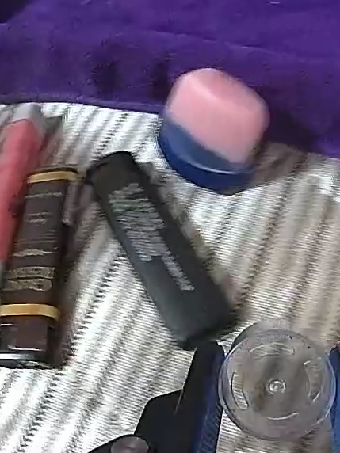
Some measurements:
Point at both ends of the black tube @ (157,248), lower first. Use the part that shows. (215,340) and (104,155)
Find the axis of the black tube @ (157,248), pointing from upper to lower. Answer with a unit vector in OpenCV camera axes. x=0.45, y=0.70, z=-0.55
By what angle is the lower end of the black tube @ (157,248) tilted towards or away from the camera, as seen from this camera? Towards by 34°
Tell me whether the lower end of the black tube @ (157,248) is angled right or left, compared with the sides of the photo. Right
